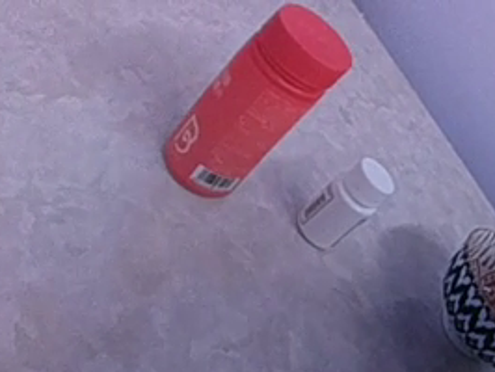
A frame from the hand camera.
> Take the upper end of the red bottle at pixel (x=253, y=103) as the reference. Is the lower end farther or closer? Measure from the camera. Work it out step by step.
Ends: lower (x=183, y=187); upper (x=328, y=24)
Axis, upper to lower (right, down, forward): x=-0.56, y=0.63, z=0.54
Result: Farther
